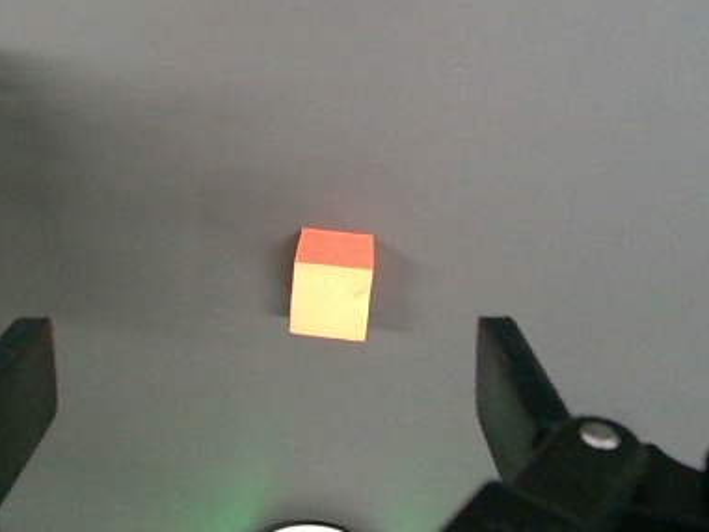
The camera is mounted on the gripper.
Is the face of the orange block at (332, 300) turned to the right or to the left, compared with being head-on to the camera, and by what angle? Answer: 1 degree left
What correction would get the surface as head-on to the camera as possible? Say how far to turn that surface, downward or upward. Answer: turn it 29 degrees up
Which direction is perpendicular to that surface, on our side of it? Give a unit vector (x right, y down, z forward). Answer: [0.01, 0.44, -0.90]
